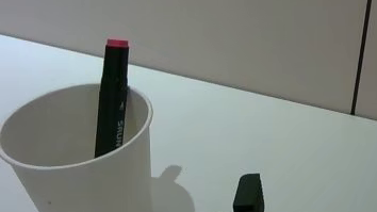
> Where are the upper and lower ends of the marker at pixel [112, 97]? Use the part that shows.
[117, 40] and [107, 156]
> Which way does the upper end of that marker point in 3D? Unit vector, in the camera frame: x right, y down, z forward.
(0.06, -0.99, -0.11)
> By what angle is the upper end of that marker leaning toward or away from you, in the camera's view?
6 degrees toward me
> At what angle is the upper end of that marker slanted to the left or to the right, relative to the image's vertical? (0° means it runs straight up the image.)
5 degrees to the right
